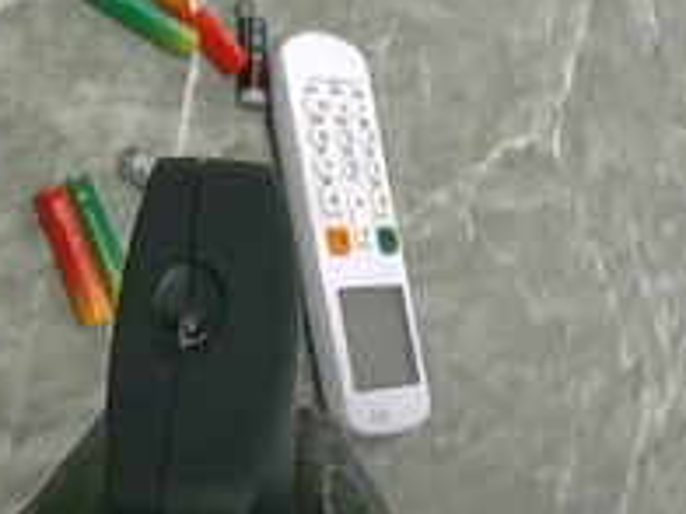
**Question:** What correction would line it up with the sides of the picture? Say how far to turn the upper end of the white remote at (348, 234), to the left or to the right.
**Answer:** Turn it right by 11°.

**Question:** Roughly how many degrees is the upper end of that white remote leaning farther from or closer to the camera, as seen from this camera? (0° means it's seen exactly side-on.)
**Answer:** Farther by 5°.

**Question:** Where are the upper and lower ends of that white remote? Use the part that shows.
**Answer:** (308, 32) and (387, 435)

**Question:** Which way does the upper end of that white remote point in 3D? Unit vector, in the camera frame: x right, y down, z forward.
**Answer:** [-0.19, -0.98, 0.07]

